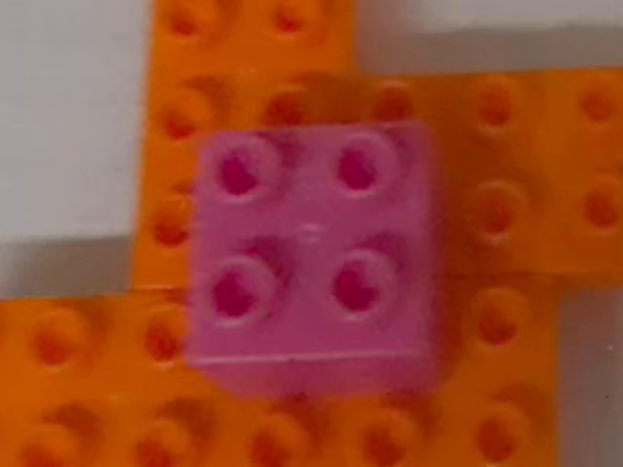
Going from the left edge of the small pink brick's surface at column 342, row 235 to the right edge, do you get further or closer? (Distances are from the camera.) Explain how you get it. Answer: Normal (right, down, forward): [-0.19, -0.30, -0.93]
Result: closer
